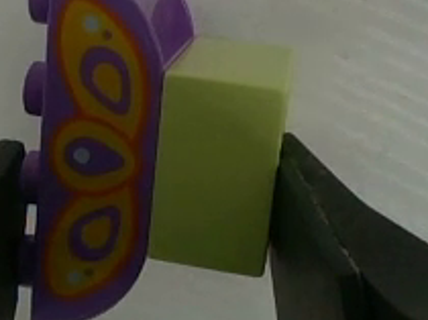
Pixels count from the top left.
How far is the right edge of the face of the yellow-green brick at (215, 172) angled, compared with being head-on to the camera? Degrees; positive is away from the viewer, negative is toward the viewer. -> -5
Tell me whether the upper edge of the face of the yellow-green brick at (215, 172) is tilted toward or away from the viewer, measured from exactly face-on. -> toward
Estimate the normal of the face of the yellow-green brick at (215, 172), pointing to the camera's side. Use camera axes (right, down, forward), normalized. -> (-0.08, 0.34, -0.94)
